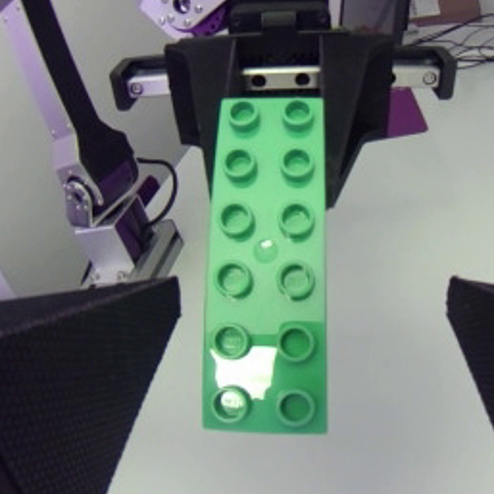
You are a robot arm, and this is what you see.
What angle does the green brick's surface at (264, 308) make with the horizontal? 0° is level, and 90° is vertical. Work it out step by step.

Normal (right, down, forward): [-0.16, -0.27, -0.95]
Up: [-0.30, -0.79, -0.54]
Result: 39 degrees.

